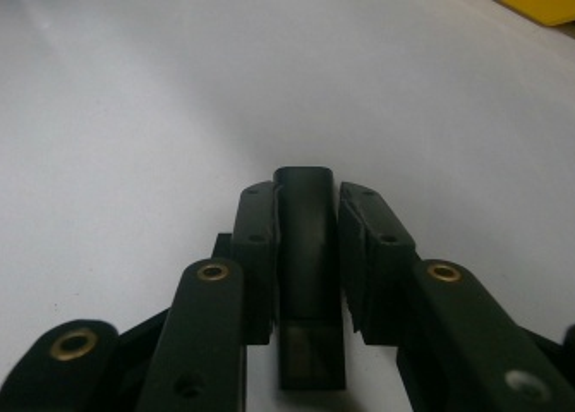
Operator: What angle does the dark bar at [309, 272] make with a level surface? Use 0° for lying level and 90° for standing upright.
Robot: 4 degrees
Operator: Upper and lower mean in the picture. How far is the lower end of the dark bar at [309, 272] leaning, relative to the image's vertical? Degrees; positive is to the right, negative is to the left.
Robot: 2
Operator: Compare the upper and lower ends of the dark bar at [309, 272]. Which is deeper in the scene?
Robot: The upper end
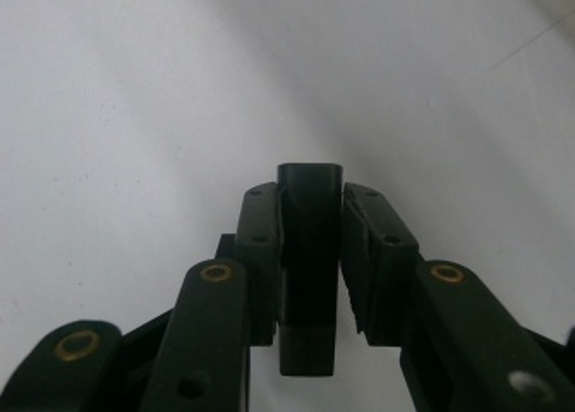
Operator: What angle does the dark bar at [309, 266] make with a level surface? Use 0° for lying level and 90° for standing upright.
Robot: 13 degrees
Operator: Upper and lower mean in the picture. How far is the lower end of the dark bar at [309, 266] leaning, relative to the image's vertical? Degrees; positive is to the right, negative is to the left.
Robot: -2
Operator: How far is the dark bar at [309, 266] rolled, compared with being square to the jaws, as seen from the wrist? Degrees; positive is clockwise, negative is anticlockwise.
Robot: 2
